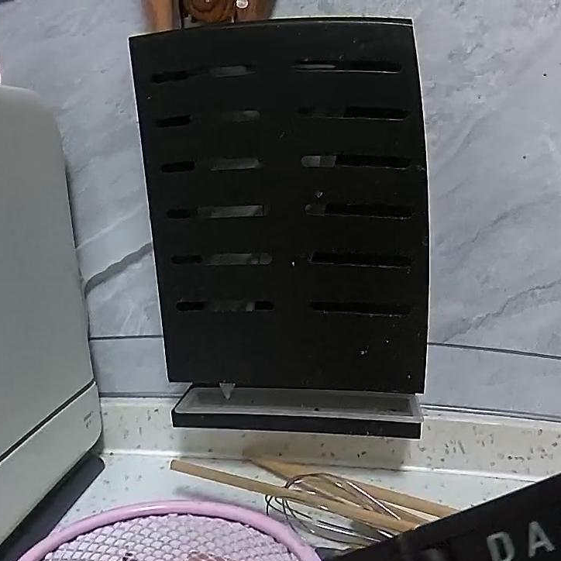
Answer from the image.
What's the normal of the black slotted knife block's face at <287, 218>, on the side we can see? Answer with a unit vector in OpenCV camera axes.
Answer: (-0.12, 0.15, -0.98)
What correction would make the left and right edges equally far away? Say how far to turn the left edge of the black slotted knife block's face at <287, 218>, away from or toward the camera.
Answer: Turn it 6° toward the camera
